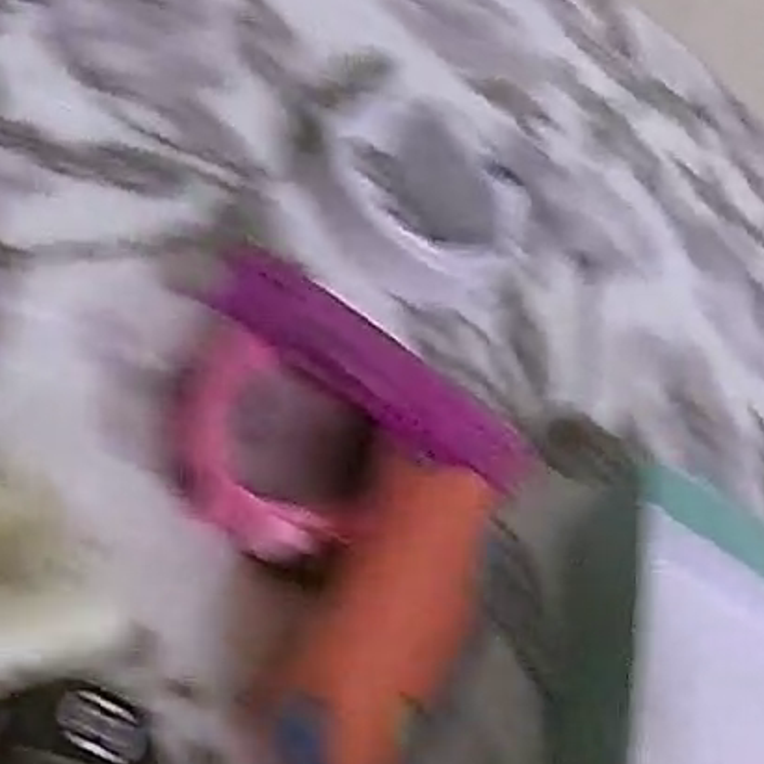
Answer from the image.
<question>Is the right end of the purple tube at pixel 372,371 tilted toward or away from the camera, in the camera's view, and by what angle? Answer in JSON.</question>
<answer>{"direction": "away", "degrees": 9}</answer>
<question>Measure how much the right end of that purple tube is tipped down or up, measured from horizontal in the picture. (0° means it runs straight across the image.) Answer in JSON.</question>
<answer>{"direction": "down", "degrees": 34}</answer>
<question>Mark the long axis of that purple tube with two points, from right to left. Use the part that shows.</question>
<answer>519,476 and 221,272</answer>
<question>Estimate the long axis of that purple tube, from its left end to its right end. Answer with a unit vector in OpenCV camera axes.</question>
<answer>[0.83, 0.54, 0.17]</answer>
